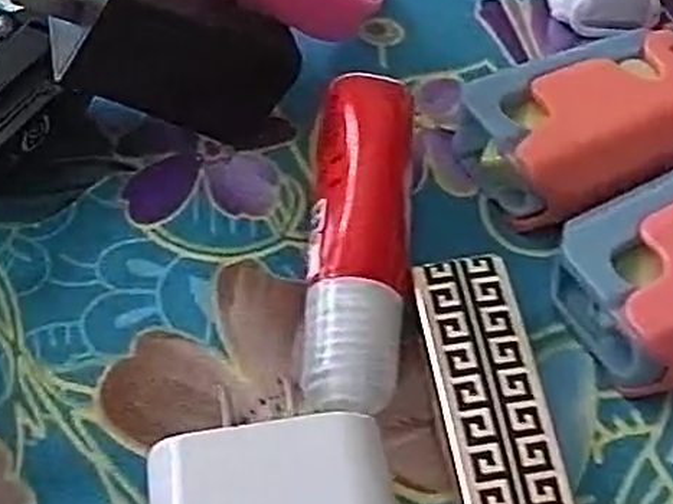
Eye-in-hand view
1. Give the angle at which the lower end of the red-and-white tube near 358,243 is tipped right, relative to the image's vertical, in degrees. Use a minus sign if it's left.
-4
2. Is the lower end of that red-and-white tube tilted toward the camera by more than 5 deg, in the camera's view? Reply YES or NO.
YES
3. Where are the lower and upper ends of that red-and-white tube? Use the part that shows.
346,412 and 368,75
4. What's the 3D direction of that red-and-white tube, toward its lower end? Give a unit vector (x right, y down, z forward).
[-0.07, 0.91, -0.42]
